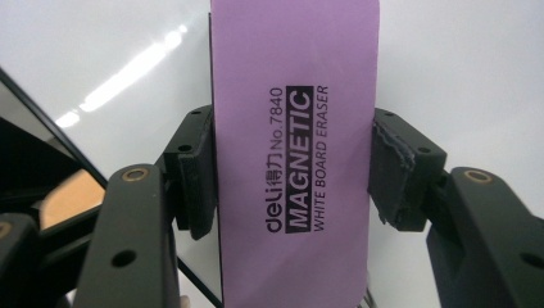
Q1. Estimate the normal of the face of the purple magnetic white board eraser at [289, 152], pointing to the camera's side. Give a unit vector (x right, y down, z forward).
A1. [0.10, 0.12, -0.99]

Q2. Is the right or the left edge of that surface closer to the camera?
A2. Left.

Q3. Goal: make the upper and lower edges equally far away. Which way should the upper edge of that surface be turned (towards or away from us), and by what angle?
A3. Turn it 7° away from us.

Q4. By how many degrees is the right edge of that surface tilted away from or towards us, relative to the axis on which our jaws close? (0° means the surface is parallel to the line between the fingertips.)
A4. 6° away.

